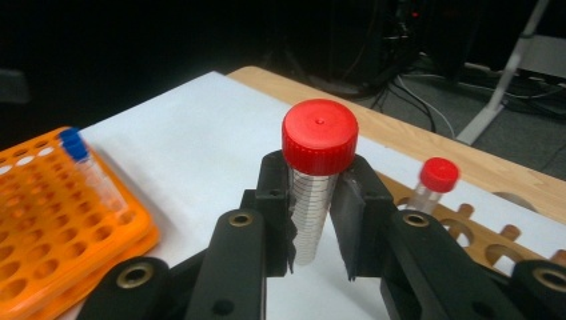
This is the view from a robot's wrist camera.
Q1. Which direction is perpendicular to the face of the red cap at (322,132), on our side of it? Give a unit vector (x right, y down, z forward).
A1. [0.01, -0.62, -0.78]

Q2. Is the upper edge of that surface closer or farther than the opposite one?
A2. farther

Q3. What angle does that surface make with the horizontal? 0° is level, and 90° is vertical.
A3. 11°

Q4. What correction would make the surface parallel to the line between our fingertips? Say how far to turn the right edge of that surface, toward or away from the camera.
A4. 0°

